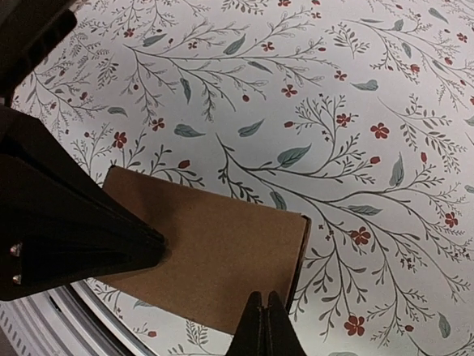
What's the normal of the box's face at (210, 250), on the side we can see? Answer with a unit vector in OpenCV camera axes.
x=-0.16, y=-0.33, z=-0.93
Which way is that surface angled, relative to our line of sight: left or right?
Left
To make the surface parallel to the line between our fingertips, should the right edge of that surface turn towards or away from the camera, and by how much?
Turn it 4° away from the camera
